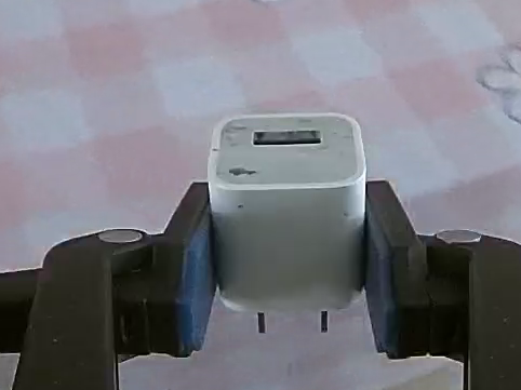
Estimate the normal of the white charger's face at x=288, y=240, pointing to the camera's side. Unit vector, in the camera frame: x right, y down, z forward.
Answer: [-0.04, 0.44, -0.90]
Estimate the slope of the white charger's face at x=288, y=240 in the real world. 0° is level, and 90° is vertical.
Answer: 60°
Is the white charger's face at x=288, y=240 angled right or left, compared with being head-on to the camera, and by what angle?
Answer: 0°
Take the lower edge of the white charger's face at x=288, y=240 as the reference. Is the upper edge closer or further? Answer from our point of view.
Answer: closer
